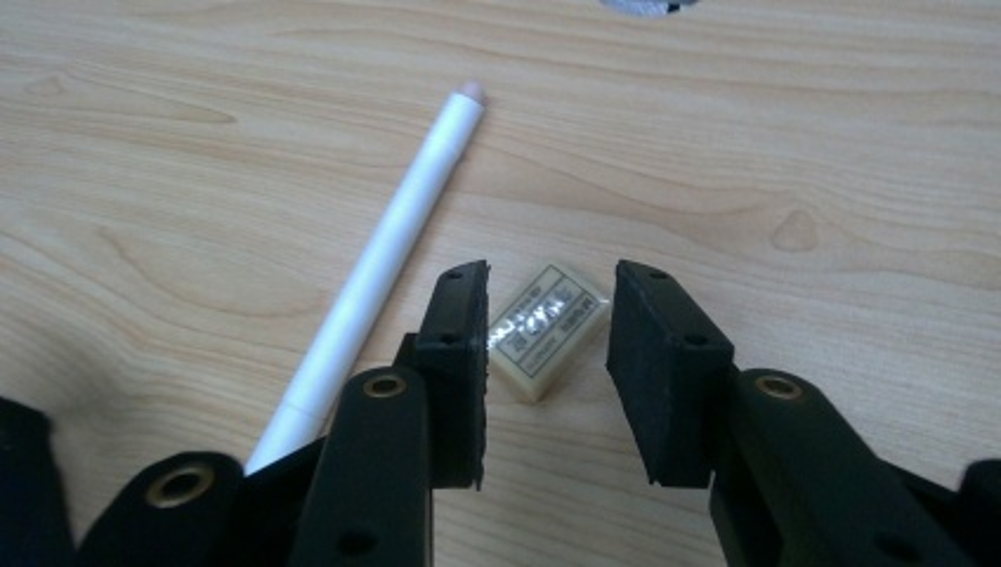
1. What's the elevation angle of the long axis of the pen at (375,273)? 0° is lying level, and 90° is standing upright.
0 degrees
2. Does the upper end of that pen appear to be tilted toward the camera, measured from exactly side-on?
no
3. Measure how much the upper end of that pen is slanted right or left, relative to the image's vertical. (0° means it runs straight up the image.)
right by 28 degrees
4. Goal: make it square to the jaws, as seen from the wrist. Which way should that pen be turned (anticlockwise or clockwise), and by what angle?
turn it anticlockwise by 27 degrees
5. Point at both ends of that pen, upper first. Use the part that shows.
(475,82) and (268,479)
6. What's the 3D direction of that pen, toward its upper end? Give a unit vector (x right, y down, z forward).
(0.37, -0.87, 0.34)
